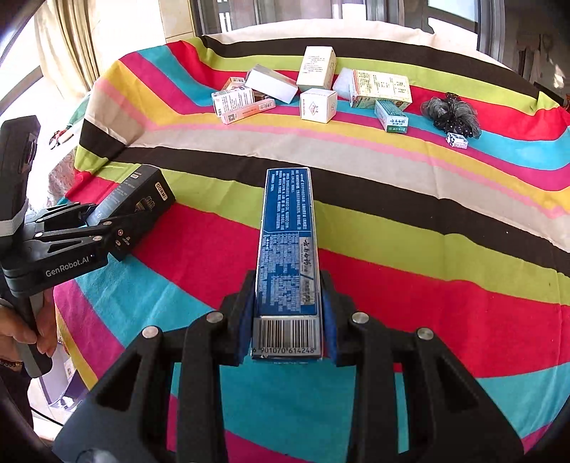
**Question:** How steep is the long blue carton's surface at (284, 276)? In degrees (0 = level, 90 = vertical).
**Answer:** 2 deg

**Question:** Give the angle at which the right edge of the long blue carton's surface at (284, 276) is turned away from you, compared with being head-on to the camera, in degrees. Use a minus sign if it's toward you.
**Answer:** -5

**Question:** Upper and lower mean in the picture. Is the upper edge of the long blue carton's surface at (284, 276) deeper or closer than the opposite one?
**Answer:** deeper

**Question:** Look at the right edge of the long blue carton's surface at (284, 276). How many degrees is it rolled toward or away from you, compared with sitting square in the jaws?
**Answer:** 4 deg toward

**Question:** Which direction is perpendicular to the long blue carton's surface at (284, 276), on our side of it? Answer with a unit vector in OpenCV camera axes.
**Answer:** (-0.08, -0.59, -0.81)

